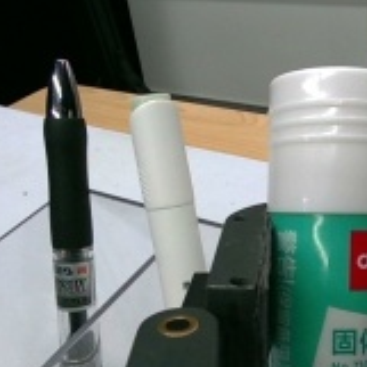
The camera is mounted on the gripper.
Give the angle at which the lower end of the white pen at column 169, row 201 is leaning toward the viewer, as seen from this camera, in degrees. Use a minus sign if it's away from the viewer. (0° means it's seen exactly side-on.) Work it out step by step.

Ends: lower column 186, row 304; upper column 151, row 95
Axis, upper to lower (right, down, forward): x=0.15, y=0.99, z=-0.01
Result: -1

